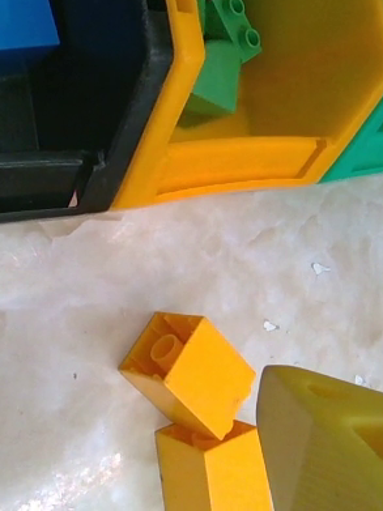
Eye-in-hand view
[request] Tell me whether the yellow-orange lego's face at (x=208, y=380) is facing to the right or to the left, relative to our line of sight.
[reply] to the right
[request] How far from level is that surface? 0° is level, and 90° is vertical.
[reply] 2 degrees
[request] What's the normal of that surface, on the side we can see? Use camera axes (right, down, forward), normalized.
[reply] (0.63, -0.05, -0.77)
